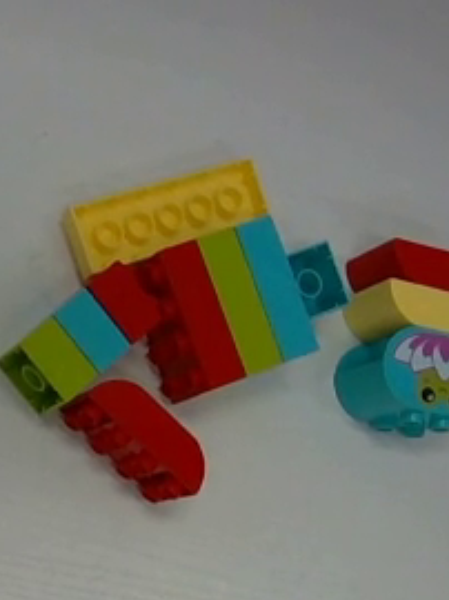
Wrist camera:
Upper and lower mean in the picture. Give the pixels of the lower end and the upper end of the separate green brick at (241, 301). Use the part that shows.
(266, 370) and (215, 232)
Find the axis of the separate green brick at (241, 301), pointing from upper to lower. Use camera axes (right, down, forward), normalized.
x=0.37, y=0.93, z=-0.10
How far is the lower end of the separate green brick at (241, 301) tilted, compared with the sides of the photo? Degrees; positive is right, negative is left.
20
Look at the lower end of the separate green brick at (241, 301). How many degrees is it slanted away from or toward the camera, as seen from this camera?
toward the camera by 5 degrees
